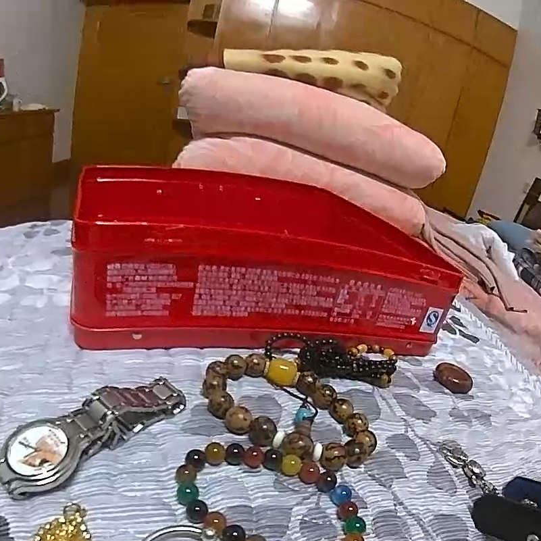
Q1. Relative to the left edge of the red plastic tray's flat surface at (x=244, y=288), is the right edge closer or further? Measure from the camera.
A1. further

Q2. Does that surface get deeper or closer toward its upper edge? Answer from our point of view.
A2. closer

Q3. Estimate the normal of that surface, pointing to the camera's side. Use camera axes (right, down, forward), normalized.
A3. x=0.35, y=0.37, z=-0.86

